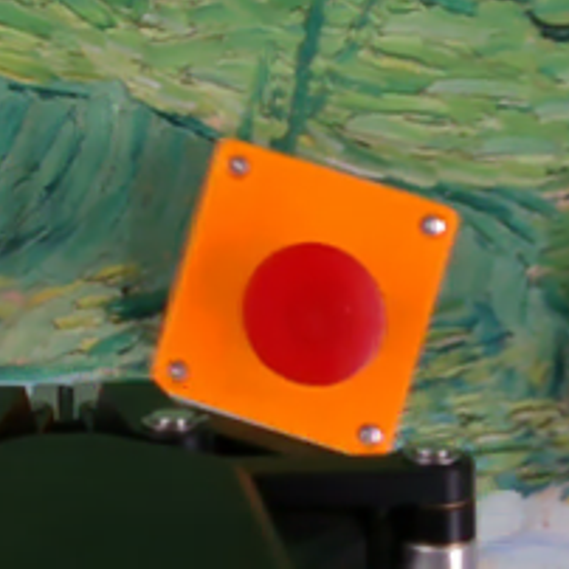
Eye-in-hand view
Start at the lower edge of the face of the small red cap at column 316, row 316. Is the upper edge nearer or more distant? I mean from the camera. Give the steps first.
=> Normal (right, down, forward): [0.07, 0.14, -0.99]
Result: Nearer.
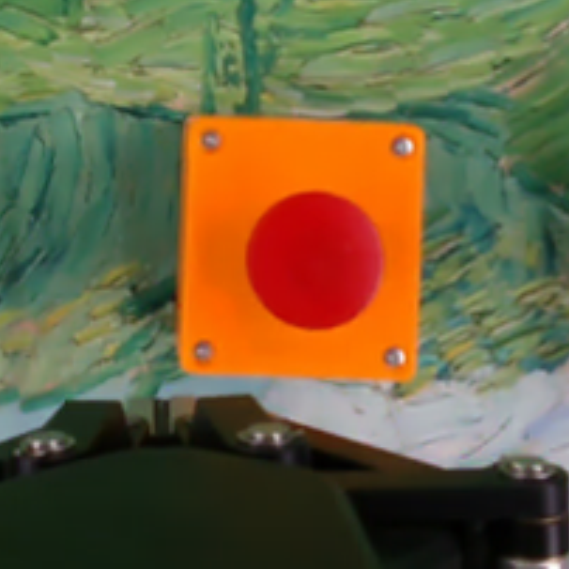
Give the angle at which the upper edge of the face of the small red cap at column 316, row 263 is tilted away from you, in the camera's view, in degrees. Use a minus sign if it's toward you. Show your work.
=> Normal (right, down, forward): [0.13, 0.14, -0.98]
Result: -7
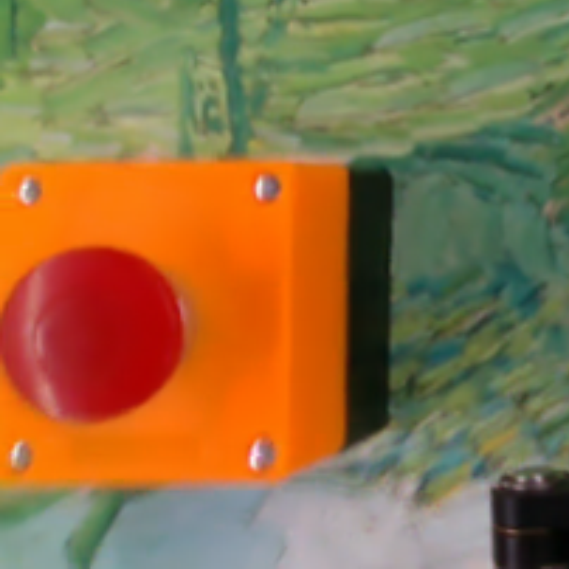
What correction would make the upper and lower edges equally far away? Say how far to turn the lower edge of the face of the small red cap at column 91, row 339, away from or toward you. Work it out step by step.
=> Normal (right, down, forward): [-0.36, 0.03, -0.93]
Result: Turn it toward me by 4°.
